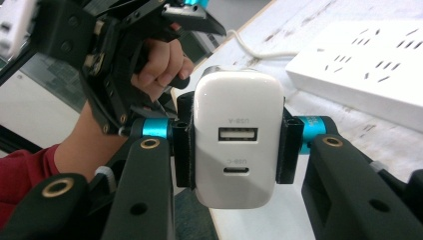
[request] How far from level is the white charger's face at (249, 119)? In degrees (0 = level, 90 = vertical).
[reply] 71 degrees
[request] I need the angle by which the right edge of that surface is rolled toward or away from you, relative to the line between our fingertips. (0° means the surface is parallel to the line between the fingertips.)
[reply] 0 degrees
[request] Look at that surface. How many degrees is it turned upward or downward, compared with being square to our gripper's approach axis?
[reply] 4 degrees upward
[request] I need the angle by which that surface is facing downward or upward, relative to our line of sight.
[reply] 15 degrees downward
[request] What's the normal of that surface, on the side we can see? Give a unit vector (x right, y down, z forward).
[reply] [0.01, 0.25, -0.97]
